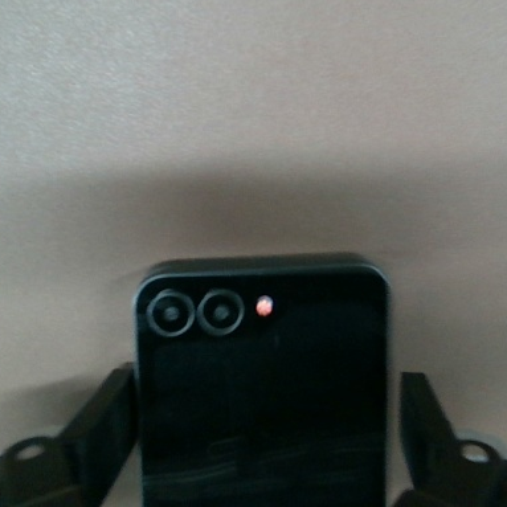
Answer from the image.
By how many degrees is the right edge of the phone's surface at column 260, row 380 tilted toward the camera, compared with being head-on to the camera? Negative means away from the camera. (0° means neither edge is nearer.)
-2

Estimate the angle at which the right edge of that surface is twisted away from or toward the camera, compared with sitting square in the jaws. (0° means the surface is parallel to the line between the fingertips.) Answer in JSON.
{"direction": "away", "degrees": 6}

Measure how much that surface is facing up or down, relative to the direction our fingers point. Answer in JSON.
{"direction": "up", "degrees": 2}

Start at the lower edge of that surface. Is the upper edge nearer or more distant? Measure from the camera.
nearer

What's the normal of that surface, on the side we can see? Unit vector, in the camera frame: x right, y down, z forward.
x=0.01, y=0.16, z=-0.99

